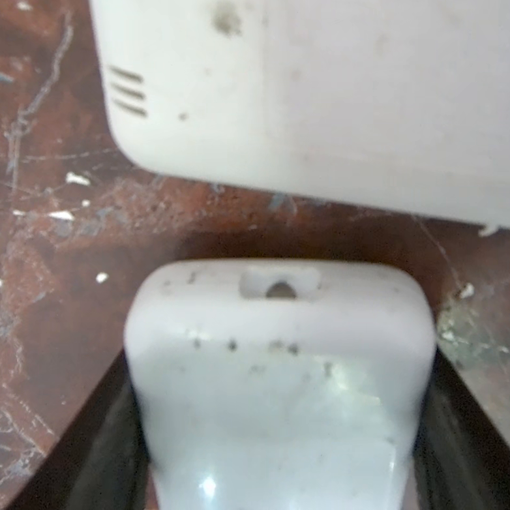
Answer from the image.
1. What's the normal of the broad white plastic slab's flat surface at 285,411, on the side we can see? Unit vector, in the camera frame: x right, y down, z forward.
[-0.08, 0.58, -0.81]
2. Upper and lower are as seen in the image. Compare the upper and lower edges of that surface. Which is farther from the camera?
Lower.
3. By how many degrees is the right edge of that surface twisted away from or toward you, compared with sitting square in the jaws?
2 deg toward.
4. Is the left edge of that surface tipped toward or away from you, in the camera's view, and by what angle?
2 deg away.
